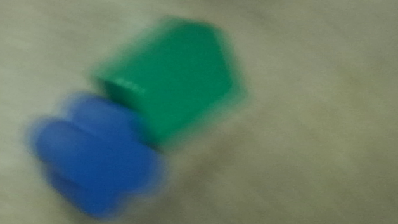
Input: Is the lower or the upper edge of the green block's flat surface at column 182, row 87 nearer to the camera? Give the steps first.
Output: Normal (right, down, forward): (0.53, 0.19, -0.83)
Result: upper
